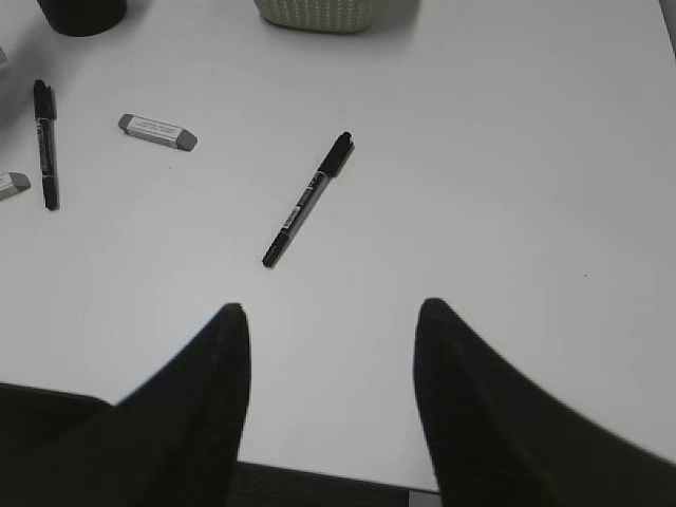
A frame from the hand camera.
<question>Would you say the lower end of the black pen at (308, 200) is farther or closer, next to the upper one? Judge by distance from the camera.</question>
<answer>Closer</answer>
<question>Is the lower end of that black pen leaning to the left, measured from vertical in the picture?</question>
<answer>Yep</answer>
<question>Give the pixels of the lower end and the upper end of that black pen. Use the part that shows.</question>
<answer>(265, 266) and (351, 134)</answer>
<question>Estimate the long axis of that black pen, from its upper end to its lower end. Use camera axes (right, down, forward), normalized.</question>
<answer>x=-0.46, y=0.79, z=-0.41</answer>
